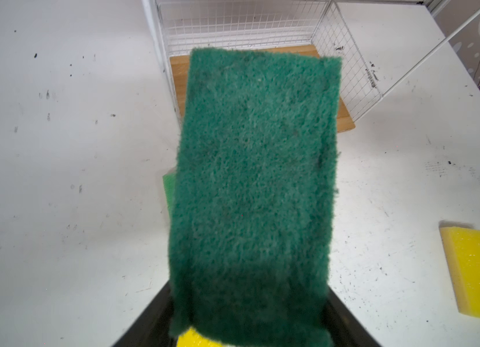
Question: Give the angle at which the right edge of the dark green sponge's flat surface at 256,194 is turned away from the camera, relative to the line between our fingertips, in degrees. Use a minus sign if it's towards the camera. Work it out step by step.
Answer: Normal (right, down, forward): x=-0.09, y=-0.11, z=-0.99
Line between the fingertips: x=1.00, y=0.00, z=-0.01
Result: -5

